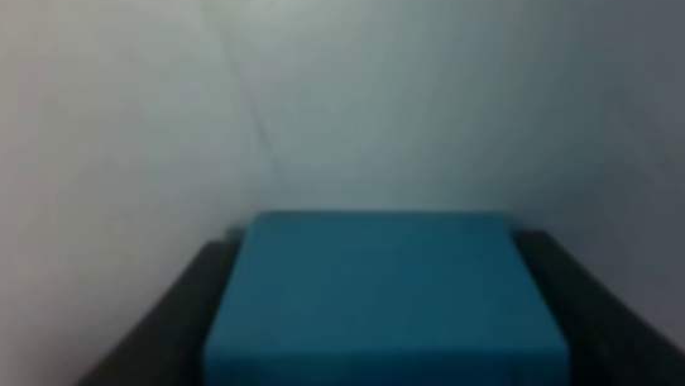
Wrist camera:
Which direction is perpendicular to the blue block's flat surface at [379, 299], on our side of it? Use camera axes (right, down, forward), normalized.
(0.01, -0.87, -0.49)
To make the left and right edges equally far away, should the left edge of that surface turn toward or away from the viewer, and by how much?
turn it 3 deg away from the viewer
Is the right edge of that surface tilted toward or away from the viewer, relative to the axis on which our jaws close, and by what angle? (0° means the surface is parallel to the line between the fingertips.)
0 deg
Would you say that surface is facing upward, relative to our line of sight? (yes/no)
yes
